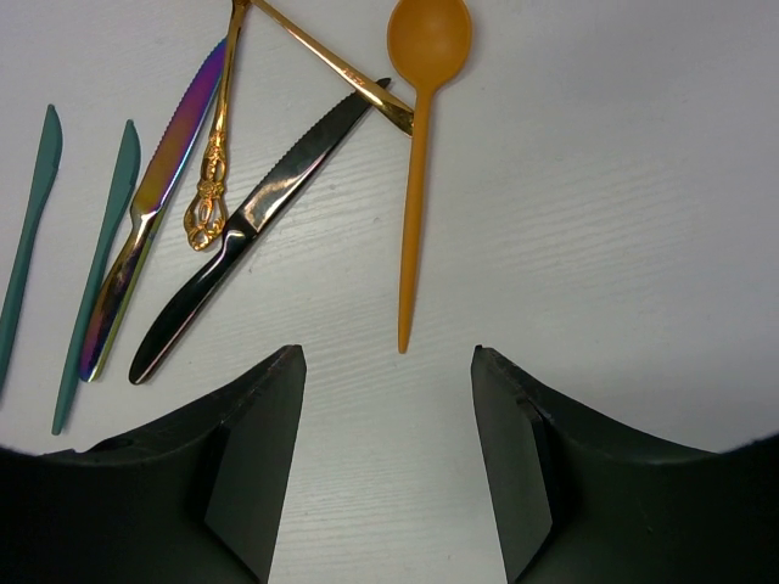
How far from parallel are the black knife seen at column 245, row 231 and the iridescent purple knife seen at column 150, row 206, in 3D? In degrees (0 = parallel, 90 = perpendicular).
16°.
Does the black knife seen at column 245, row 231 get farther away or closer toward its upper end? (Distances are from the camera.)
Closer.
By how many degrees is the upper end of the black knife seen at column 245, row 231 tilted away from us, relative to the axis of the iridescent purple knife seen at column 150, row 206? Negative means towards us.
-8
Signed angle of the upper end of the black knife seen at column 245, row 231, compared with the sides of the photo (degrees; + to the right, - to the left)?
39
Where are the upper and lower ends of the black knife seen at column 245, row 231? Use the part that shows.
column 357, row 92 and column 127, row 379
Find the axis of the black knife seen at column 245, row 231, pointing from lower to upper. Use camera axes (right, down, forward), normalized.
[0.65, -0.74, -0.14]
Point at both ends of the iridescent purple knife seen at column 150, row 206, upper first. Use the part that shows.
column 221, row 37 and column 79, row 379
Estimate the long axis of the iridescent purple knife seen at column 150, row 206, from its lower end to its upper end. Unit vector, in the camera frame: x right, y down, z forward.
[0.43, -0.90, -0.09]
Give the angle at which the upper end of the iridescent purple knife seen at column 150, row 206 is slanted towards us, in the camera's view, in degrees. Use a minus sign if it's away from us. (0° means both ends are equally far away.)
8
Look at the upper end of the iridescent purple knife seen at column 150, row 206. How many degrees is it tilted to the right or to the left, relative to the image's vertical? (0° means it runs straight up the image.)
Right by 23°.
